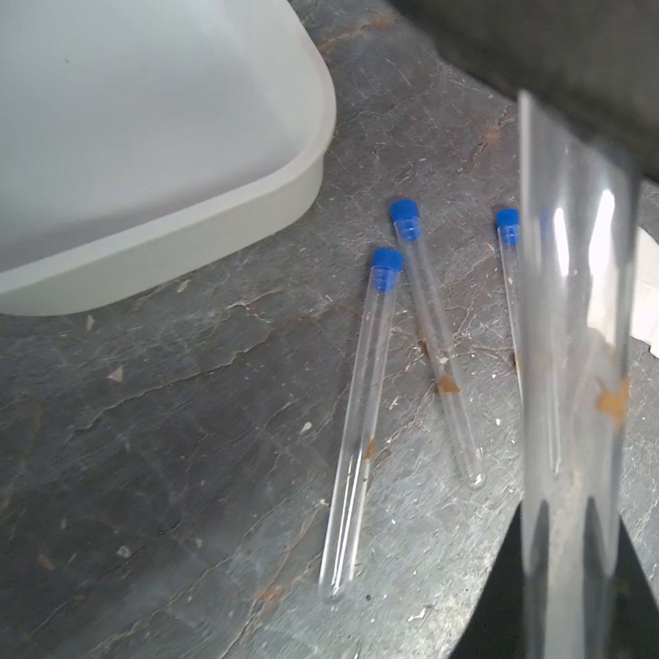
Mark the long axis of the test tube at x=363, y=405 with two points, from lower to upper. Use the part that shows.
x=333, y=600 and x=387, y=248

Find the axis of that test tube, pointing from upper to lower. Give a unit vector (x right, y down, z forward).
(-0.15, 0.98, -0.16)

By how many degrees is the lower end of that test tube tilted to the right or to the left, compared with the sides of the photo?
9° to the left

